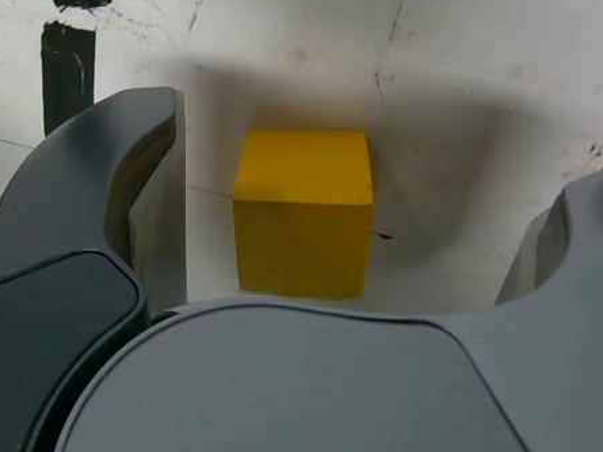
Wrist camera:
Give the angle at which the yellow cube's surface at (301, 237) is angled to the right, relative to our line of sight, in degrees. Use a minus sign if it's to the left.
-2
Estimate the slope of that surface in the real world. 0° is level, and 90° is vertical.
1 degree.
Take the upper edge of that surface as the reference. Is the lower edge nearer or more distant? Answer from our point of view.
More distant.
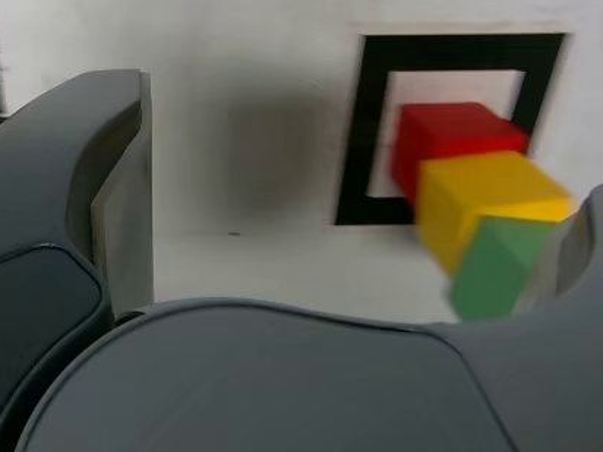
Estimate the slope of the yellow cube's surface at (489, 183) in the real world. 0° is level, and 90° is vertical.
87 degrees.
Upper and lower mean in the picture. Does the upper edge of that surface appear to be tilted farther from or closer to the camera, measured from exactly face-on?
Farther.
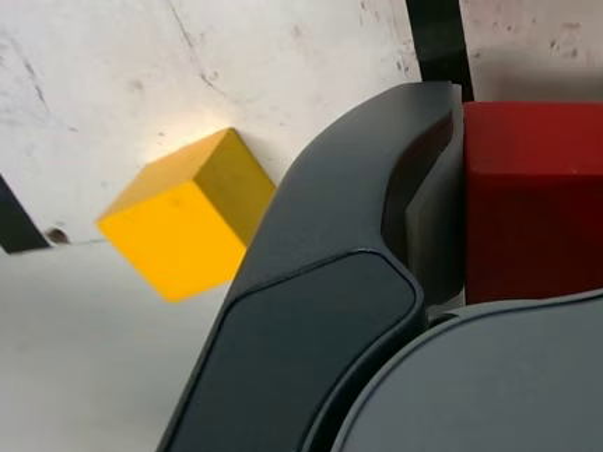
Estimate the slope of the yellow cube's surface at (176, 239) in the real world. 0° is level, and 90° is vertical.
1 degree.
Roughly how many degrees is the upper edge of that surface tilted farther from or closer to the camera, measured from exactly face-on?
38 degrees closer.
